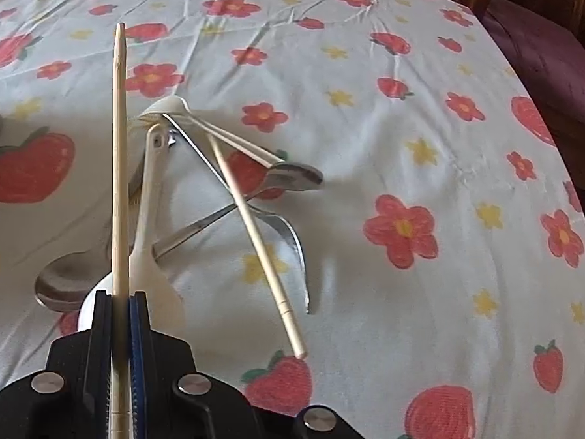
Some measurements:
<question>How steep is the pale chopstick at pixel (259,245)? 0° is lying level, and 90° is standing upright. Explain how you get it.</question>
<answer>Ends: upper (209,135); lower (303,358)
Axis, lower to upper (right, down, forward): x=-0.41, y=-0.78, z=0.48
Up: x=0.15, y=-0.60, z=-0.78
Result: 2 deg</answer>
